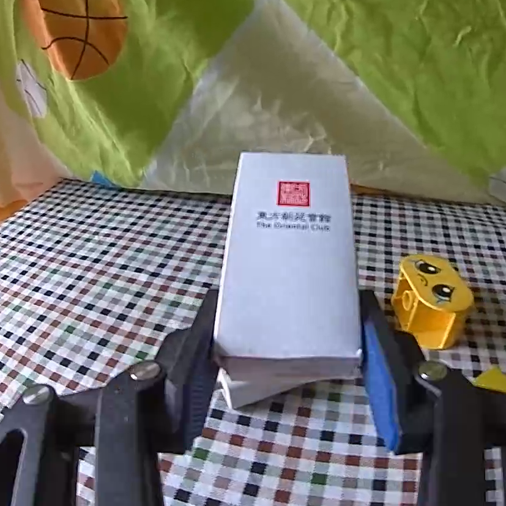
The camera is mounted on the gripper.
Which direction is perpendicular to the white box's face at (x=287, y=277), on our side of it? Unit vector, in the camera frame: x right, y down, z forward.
x=-0.06, y=-0.53, z=-0.85
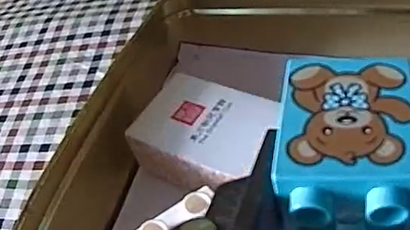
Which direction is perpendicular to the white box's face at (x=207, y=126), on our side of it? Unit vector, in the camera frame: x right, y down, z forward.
x=-0.22, y=-0.67, z=-0.71
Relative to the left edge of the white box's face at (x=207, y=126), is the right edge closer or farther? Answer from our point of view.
closer
